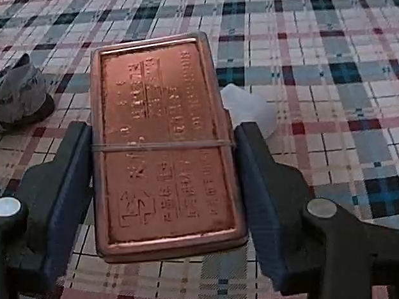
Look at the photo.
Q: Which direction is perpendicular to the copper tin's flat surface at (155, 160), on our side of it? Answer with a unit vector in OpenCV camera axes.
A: (-0.06, -0.42, -0.91)
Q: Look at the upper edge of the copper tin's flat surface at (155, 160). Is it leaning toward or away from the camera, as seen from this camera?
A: away from the camera
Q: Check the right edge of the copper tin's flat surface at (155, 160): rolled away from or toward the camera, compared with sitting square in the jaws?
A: toward the camera
